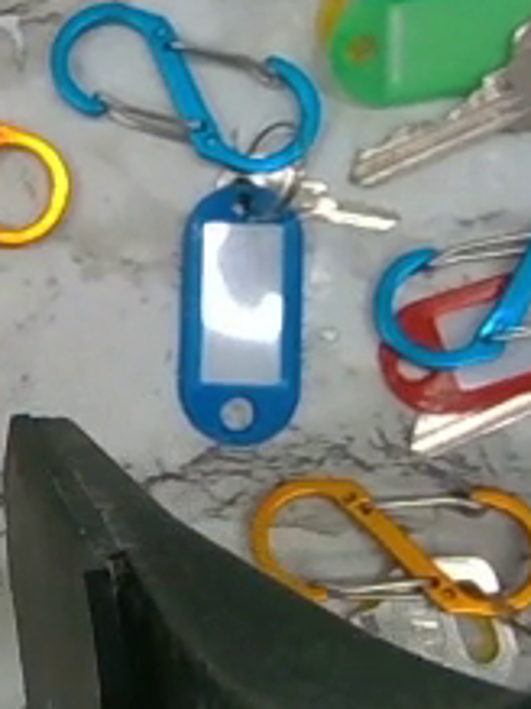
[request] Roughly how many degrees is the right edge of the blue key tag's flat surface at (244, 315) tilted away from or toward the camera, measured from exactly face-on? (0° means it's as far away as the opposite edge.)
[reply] 3 deg away
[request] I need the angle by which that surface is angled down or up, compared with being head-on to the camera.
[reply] 0 deg
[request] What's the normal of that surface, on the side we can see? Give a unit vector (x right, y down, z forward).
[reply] [0.07, 0.02, -1.00]
